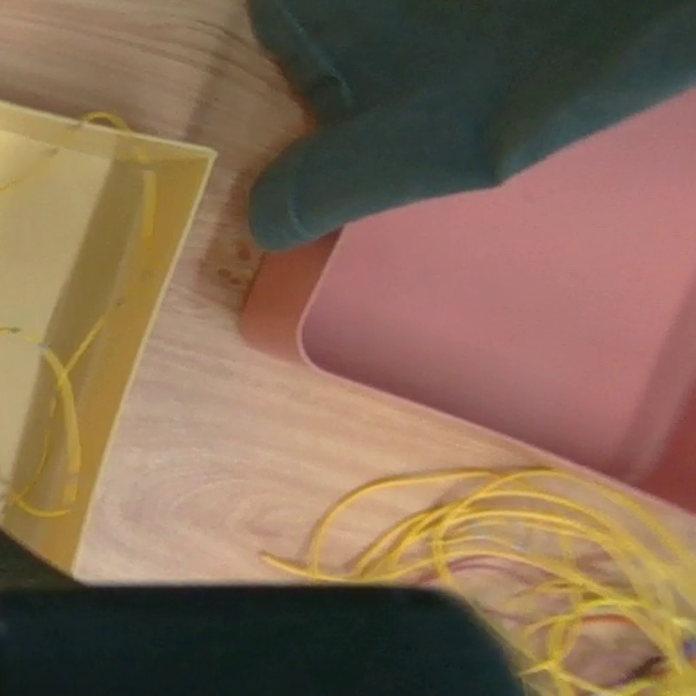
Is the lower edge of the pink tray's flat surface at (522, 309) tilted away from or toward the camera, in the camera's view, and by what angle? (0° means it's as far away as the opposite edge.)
5 degrees away from the camera.
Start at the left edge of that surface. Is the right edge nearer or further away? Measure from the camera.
Further away.
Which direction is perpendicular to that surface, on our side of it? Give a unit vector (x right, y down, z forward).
x=0.44, y=0.11, z=-0.89
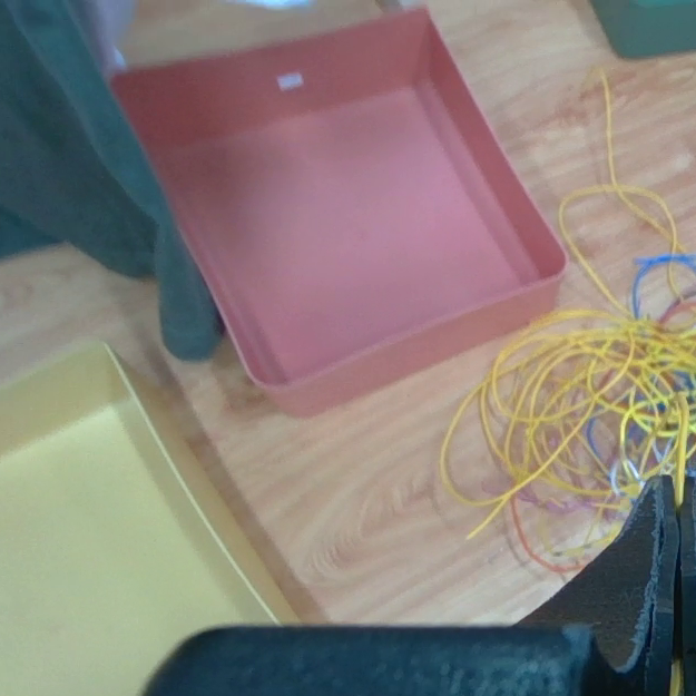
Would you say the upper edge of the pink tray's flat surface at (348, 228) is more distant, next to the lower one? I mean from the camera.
Yes.
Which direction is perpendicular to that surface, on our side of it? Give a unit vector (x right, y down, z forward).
x=-0.12, y=-0.36, z=-0.93
